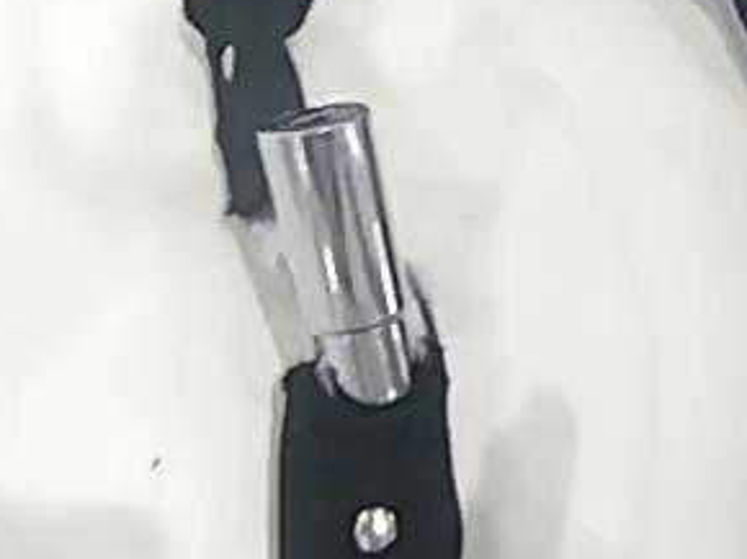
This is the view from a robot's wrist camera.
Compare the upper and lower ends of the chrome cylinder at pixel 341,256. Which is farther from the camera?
lower
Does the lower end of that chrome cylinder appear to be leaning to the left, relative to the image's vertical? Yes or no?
no
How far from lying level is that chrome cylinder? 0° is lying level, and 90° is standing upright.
28 degrees
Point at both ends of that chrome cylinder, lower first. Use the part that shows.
380,405 and 302,110
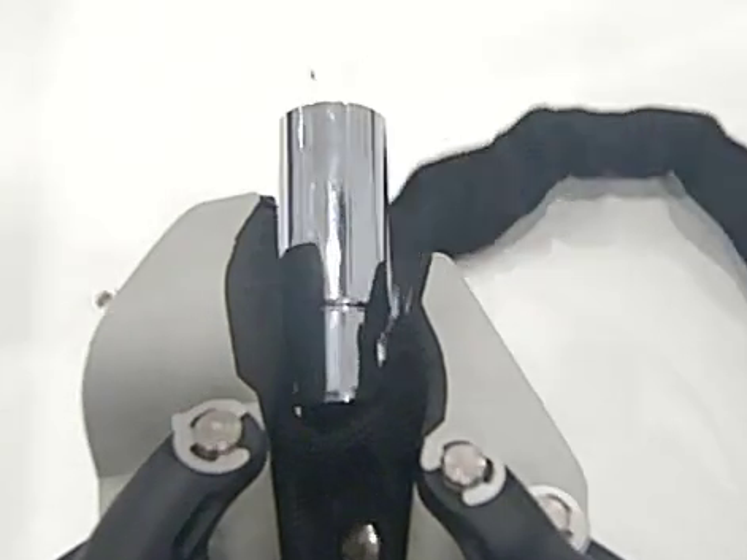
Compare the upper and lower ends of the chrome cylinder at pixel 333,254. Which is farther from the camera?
upper
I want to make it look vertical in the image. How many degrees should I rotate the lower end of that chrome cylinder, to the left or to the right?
turn it left by 1 degree
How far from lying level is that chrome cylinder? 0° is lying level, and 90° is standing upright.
5 degrees
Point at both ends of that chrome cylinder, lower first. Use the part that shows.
336,404 and 330,103
